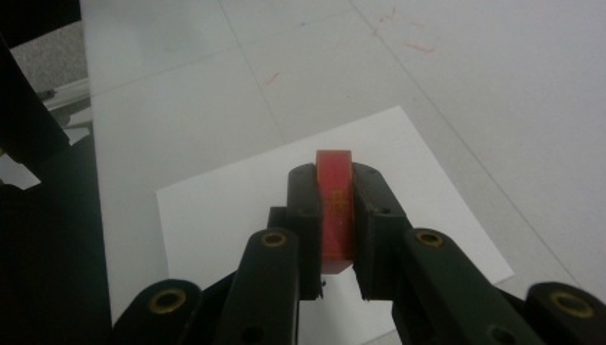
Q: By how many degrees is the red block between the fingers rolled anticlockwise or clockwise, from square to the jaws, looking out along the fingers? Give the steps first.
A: Ends: upper (331, 150); lower (341, 273)
Axis, lower to upper (right, down, forward): x=-0.03, y=-0.92, z=0.40
Fingers: x=0.00, y=-0.31, z=0.95
Result: anticlockwise by 3 degrees
